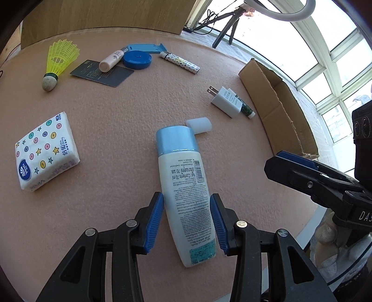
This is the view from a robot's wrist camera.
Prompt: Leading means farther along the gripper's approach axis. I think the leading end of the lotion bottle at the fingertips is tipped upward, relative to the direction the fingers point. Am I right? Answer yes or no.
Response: yes

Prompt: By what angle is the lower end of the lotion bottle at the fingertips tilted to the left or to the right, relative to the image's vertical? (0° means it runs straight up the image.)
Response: to the right by 12°

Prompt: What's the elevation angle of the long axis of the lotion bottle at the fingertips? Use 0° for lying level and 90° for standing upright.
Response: 4°

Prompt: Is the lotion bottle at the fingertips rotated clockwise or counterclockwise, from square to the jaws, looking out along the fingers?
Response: counterclockwise

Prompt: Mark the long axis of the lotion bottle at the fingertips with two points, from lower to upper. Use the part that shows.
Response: (201,264) and (172,125)

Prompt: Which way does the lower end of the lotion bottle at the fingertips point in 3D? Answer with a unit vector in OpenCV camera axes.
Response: [0.20, 0.95, -0.26]

